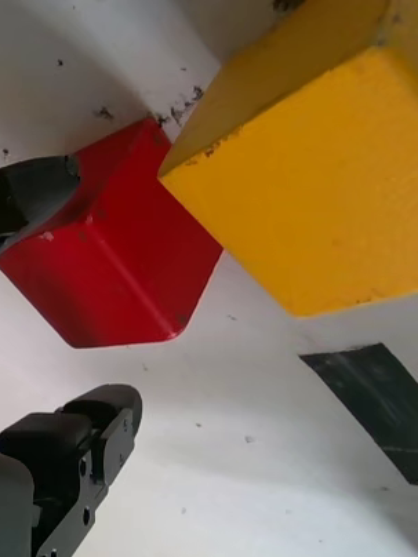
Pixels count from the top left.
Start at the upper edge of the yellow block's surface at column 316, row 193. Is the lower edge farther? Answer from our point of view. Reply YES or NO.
YES
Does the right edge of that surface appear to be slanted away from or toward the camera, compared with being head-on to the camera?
toward
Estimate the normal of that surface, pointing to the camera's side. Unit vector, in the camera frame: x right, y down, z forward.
[-0.31, 0.69, -0.66]
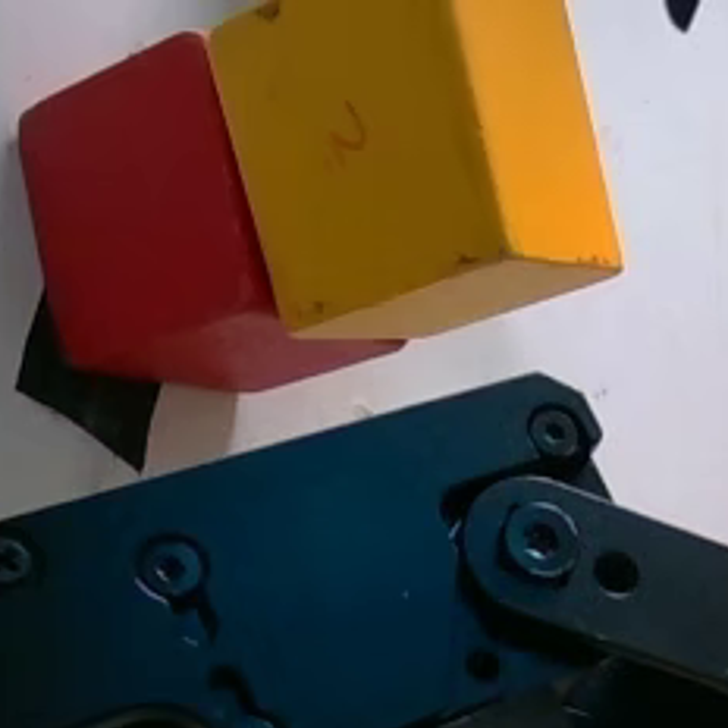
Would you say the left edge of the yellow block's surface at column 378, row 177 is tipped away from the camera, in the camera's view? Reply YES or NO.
YES
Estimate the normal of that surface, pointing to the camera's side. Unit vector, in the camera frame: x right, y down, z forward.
[-0.61, 0.04, -0.79]
